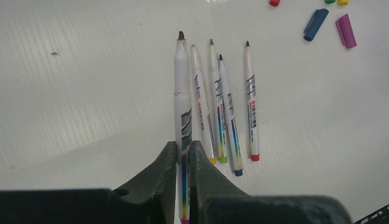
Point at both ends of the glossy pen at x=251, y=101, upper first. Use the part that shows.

x=247, y=41 and x=255, y=161

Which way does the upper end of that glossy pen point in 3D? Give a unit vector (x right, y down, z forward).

x=-0.07, y=-1.00, z=-0.02

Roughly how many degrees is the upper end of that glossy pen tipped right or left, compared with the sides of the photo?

left by 4°

